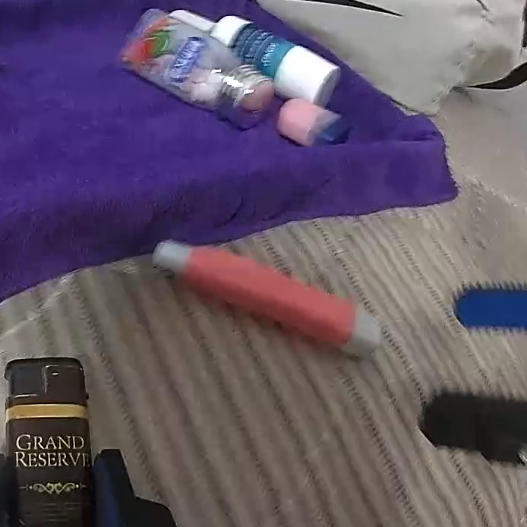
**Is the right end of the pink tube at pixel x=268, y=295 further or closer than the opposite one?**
Further

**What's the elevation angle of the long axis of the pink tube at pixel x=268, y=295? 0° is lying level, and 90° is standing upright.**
0°

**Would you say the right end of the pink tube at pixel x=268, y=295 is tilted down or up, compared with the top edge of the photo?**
Down

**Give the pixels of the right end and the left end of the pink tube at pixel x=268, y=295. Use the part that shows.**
x=380, y=344 and x=153, y=251

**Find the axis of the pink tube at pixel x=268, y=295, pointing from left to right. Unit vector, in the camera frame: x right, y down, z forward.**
[0.93, 0.34, 0.13]

